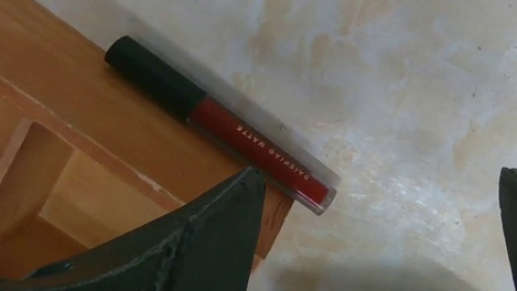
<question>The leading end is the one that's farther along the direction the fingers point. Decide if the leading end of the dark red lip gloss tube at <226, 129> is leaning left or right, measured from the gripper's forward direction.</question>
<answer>Left.</answer>
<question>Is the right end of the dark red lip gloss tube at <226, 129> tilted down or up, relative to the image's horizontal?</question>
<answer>Down.</answer>
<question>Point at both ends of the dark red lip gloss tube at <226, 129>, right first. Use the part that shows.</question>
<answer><330, 203> and <111, 46></answer>
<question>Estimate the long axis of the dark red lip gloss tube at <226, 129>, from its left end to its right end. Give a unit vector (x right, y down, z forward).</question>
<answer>x=0.80, y=0.59, z=-0.01</answer>
